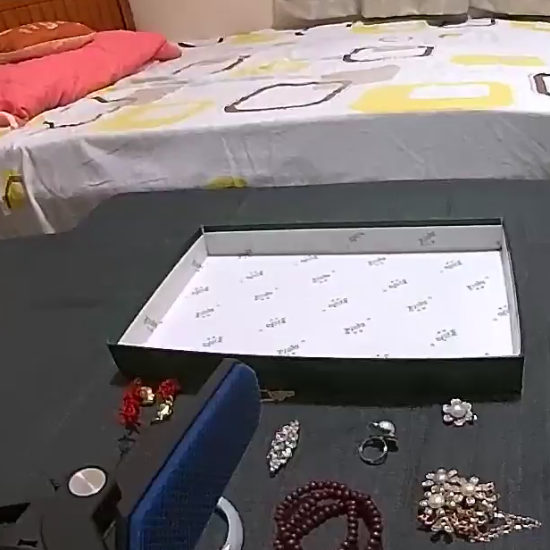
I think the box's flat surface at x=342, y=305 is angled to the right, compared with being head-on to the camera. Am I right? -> no
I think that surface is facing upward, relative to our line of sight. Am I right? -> yes
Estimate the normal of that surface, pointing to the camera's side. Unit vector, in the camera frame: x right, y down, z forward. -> [-0.20, -0.84, -0.50]
